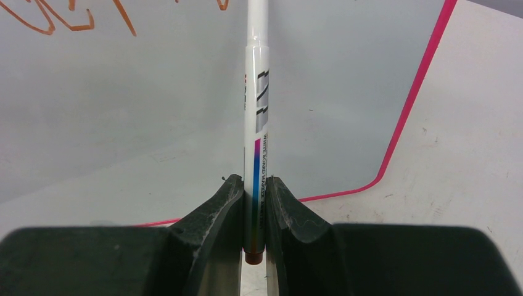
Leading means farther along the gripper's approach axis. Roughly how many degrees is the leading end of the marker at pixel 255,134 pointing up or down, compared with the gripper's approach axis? Up by 49°.
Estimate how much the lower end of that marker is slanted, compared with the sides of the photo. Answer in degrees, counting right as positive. -1
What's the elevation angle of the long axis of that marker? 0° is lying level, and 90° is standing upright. 18°.
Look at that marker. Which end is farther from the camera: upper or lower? The lower end.
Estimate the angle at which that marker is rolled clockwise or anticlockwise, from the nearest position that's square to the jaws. Clockwise by 1°.
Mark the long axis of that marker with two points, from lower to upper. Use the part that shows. 253,264 and 258,0
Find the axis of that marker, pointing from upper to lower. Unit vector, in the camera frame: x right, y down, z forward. x=-0.02, y=0.99, z=0.16
